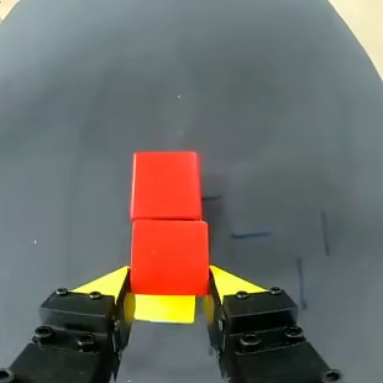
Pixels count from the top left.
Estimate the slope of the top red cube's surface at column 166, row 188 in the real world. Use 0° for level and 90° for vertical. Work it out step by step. Normal (right, down, forward): x=0.04, y=-0.31, z=-0.95
Up: x=0.02, y=-0.33, z=-0.94
Result: 2°
